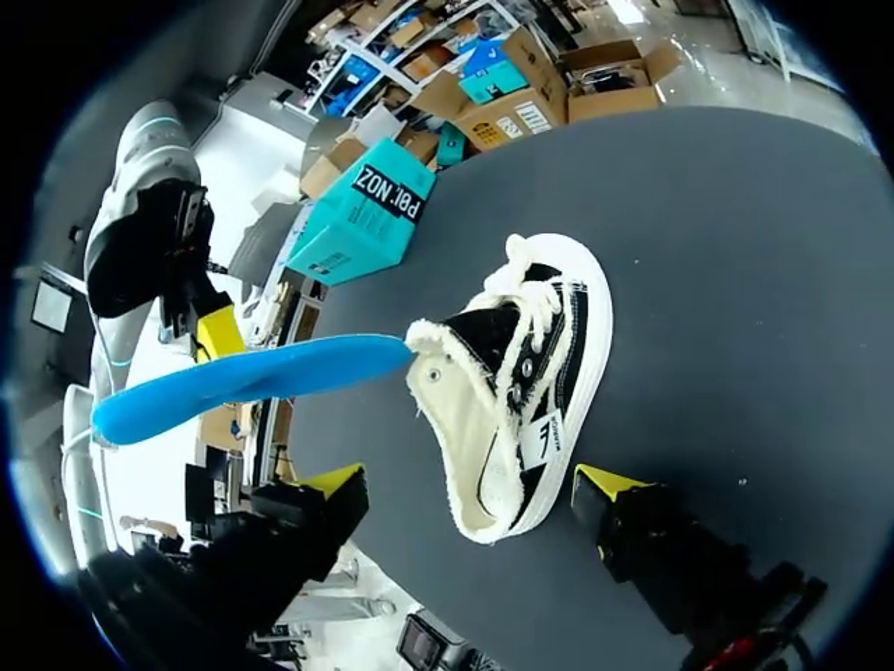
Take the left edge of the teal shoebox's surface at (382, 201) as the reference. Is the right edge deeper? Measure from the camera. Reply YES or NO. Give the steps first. Normal (right, down, forward): x=0.69, y=0.04, z=-0.72
Result: YES
